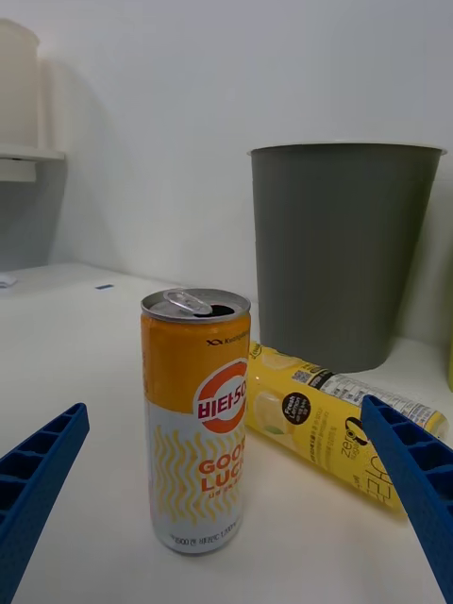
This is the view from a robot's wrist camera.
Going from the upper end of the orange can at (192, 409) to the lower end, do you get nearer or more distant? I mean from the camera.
more distant
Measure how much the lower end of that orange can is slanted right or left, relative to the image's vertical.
0°
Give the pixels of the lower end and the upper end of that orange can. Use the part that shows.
(194, 553) and (192, 289)
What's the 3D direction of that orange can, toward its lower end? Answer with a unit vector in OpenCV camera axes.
(-0.02, 0.95, 0.30)
